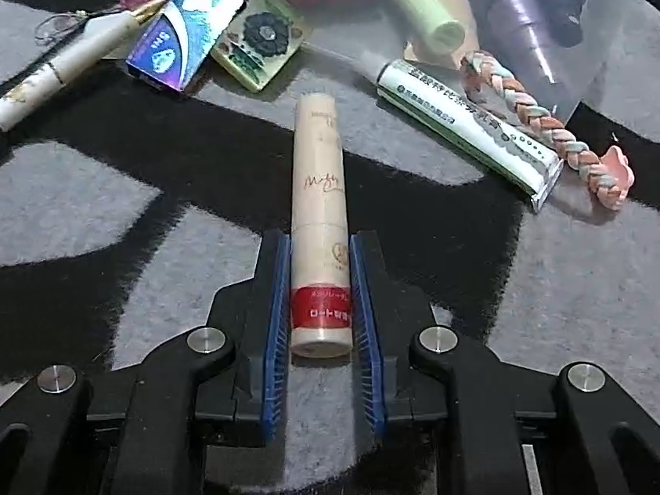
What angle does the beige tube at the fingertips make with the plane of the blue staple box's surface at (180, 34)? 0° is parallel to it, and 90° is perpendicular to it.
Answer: 23°
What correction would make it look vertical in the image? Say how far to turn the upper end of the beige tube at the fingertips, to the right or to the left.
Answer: Turn it 1° right
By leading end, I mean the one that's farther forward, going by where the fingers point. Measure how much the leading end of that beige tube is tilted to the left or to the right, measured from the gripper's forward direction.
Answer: 1° left
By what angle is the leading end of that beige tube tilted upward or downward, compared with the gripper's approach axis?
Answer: 34° up
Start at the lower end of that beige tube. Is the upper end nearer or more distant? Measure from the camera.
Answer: More distant
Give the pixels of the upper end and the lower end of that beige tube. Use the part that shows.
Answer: (316, 93) and (321, 360)
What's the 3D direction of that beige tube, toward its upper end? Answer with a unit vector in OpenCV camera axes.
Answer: [-0.03, -0.89, 0.45]
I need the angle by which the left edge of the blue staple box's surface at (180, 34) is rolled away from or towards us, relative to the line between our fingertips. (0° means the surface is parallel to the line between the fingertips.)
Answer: 3° towards
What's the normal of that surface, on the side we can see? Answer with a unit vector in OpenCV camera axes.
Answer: [0.09, -0.06, -0.99]
